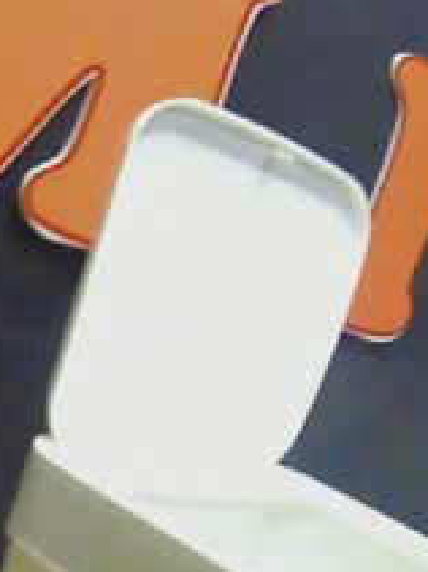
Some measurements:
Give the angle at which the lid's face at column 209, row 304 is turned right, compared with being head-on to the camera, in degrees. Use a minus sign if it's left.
43
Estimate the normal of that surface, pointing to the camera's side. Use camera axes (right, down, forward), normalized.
x=0.67, y=0.20, z=-0.72
